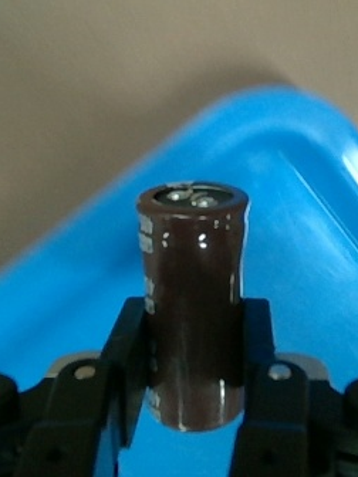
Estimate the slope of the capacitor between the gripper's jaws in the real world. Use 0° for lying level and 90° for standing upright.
5°.
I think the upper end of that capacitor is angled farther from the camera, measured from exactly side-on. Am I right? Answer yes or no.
No.
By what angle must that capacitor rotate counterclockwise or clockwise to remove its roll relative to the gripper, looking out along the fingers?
Turn it clockwise by 2°.
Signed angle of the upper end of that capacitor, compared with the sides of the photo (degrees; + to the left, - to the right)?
4
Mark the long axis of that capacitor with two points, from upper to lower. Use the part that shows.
(186, 182) and (203, 431)
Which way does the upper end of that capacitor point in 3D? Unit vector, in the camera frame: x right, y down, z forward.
(-0.07, -0.93, -0.37)
